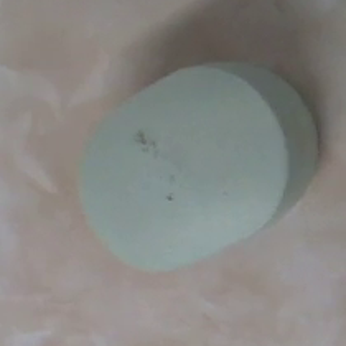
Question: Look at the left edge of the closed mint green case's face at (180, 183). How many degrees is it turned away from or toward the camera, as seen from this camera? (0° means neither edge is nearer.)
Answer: 35° away

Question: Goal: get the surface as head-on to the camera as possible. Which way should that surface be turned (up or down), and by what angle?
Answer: Turn it 18° up

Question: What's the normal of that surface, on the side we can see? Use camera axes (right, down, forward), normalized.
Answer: (-0.56, 0.24, -0.79)

